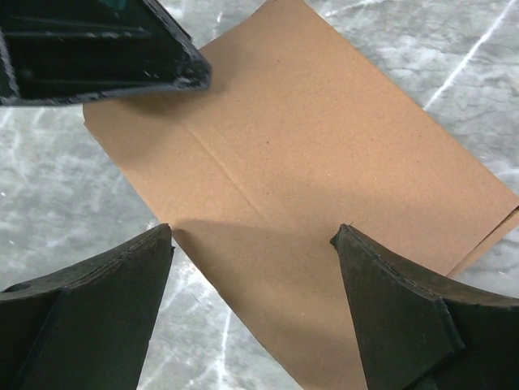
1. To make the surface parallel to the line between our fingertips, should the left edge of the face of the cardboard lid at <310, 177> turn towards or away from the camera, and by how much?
Turn it 1° away from the camera
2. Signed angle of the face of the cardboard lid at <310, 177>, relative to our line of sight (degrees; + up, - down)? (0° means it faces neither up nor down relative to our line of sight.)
16
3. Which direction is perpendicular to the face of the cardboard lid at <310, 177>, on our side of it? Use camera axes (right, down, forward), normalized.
(-0.01, -0.23, -0.97)
